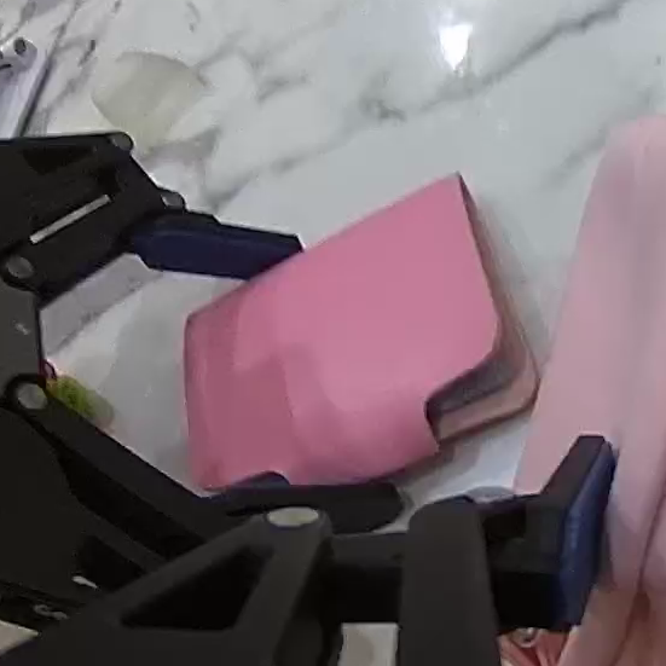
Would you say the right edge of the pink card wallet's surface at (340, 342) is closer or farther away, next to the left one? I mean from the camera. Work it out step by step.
Normal (right, down, forward): (-0.55, -0.38, -0.74)
Result: Closer
